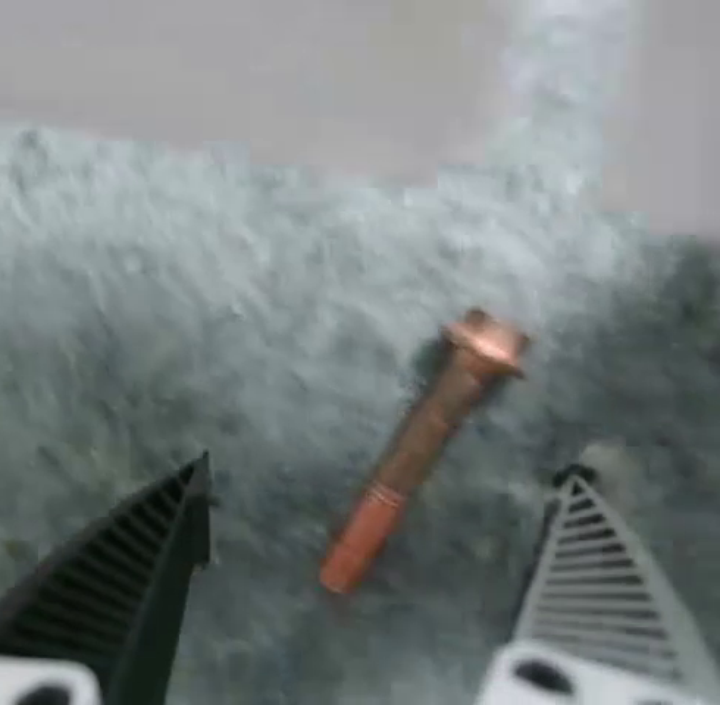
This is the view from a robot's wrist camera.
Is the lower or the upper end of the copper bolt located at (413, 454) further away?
lower

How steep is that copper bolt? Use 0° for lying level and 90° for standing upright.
2 degrees

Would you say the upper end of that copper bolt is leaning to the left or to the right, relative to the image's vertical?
right

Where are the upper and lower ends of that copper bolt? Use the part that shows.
(502, 320) and (326, 588)

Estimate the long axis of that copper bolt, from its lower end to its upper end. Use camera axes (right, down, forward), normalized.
[0.51, -0.85, -0.14]

